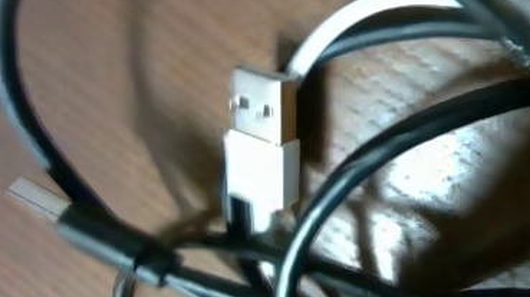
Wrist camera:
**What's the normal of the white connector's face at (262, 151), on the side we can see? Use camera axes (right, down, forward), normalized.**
[-0.60, 0.26, -0.75]

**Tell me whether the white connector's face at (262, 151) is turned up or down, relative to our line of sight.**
Down

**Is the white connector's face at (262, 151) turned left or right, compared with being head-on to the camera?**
Left

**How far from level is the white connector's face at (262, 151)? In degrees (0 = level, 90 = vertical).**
3 deg

